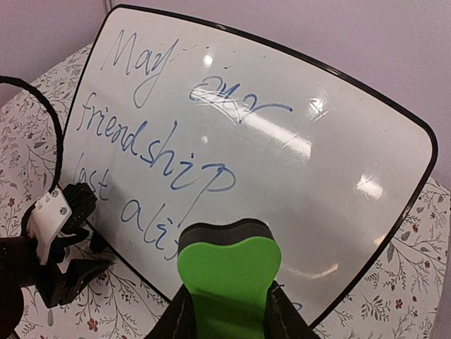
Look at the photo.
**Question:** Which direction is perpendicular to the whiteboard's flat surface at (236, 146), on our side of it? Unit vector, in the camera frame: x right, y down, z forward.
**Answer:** x=-0.38, y=0.08, z=-0.92

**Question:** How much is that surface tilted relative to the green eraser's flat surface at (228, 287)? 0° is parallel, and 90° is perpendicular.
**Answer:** 25 degrees

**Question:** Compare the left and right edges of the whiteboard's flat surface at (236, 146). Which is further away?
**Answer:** The left edge

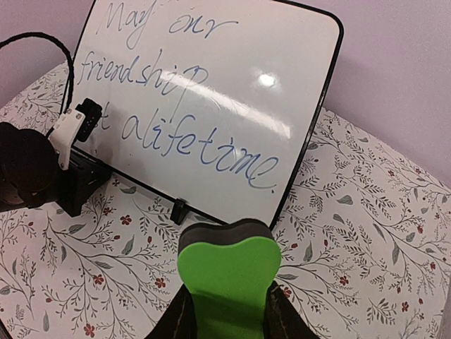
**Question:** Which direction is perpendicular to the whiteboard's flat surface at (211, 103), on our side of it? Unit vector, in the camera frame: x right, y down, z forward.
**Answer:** x=-0.26, y=0.13, z=-0.96

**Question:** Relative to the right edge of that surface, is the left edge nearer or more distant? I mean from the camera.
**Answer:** More distant

